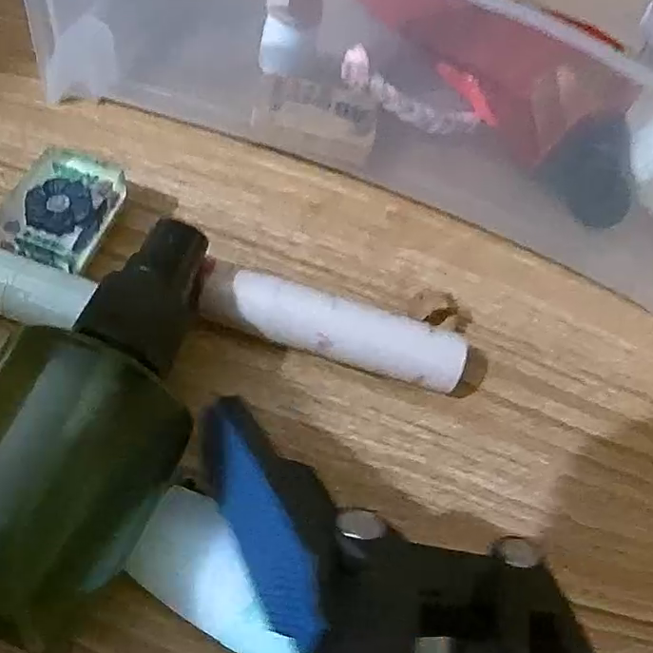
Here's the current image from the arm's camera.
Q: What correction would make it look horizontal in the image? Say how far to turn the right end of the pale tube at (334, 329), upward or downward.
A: Turn it up by 18 degrees
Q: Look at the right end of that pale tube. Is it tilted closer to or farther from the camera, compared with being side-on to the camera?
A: Farther
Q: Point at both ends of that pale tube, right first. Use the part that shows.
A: (464, 371) and (202, 287)
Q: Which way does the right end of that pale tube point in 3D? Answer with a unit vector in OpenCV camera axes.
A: x=0.95, y=0.30, z=0.12
